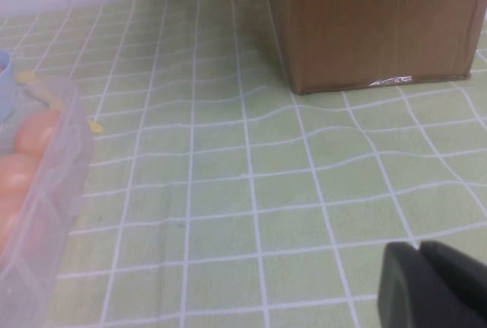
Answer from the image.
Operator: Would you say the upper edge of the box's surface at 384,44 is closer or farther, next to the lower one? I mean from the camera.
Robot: closer
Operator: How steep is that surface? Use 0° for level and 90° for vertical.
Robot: 89°
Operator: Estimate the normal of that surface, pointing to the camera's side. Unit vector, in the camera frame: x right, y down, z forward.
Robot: [-0.01, 0.60, -0.80]
